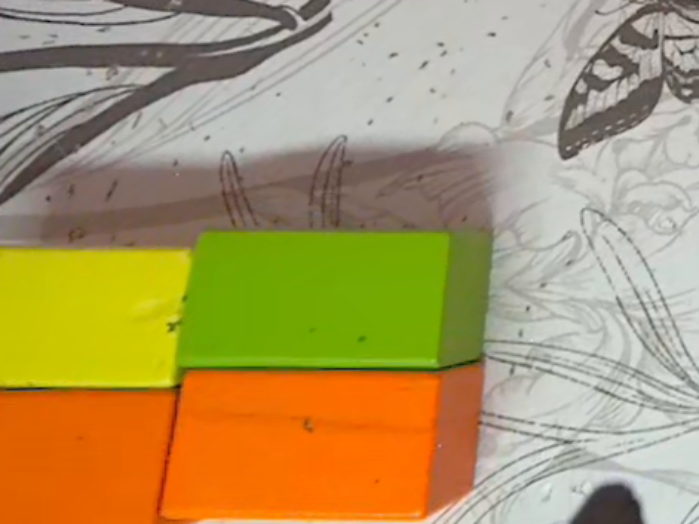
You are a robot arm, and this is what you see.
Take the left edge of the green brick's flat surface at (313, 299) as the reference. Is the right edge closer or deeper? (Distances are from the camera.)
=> Closer.
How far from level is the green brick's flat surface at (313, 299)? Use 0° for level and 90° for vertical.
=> 0°.
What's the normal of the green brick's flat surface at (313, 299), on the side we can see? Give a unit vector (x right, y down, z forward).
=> [-0.43, -0.04, -0.90]
